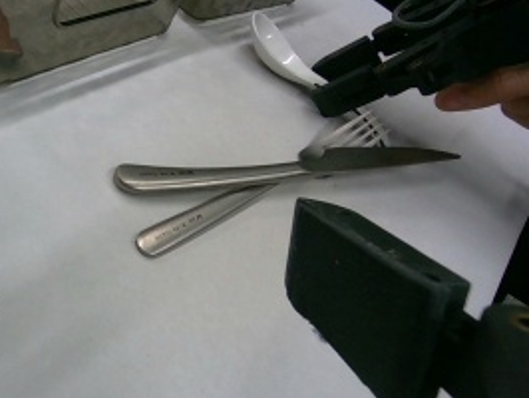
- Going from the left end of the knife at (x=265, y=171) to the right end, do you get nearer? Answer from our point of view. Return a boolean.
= false
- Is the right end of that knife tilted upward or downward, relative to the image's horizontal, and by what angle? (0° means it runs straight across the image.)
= 7° upward
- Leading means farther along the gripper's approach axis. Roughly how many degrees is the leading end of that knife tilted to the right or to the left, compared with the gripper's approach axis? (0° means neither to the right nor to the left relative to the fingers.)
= 70° to the right
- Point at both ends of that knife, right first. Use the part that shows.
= (x=457, y=148) and (x=115, y=188)
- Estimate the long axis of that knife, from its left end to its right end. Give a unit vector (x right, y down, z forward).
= [0.77, -0.12, 0.63]
